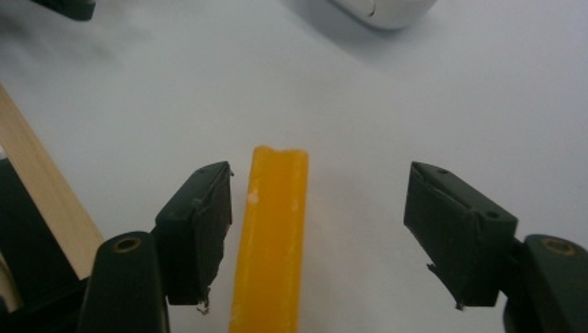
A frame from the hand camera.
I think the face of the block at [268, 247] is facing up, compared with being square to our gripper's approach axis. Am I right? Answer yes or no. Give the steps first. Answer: Normal (right, down, forward): (0.00, -0.38, -0.93)
Fingers: (-0.01, -0.31, 0.95)
Result: yes
